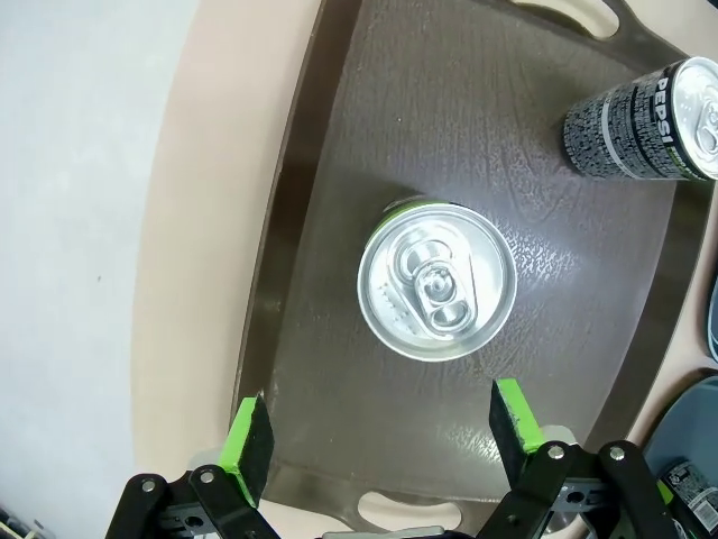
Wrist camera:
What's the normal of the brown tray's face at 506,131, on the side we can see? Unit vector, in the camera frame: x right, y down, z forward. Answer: [-0.03, 0.21, -0.98]
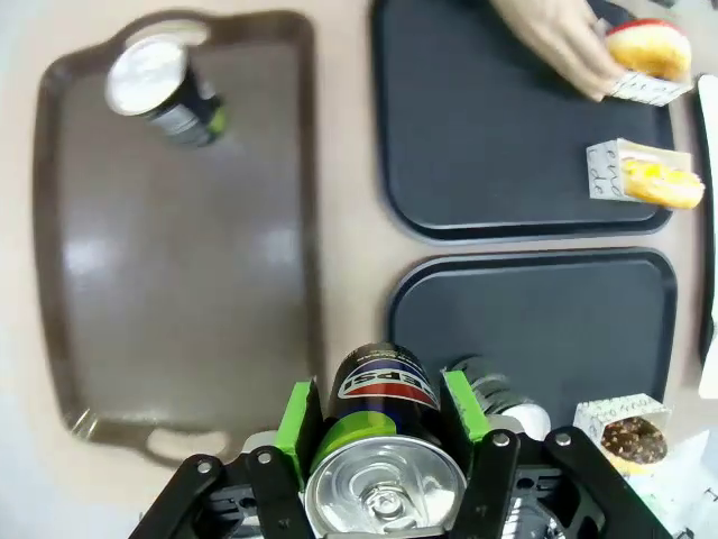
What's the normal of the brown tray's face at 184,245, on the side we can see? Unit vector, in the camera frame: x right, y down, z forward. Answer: [0.06, 0.11, -0.99]
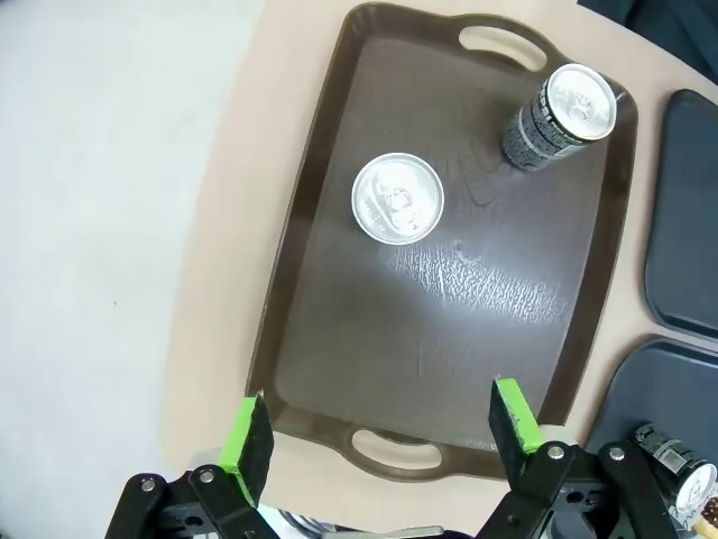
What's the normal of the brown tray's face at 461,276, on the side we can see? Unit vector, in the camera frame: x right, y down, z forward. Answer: [-0.04, 0.07, -1.00]
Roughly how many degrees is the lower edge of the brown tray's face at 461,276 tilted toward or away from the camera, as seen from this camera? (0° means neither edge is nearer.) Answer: Away from the camera by 5°.
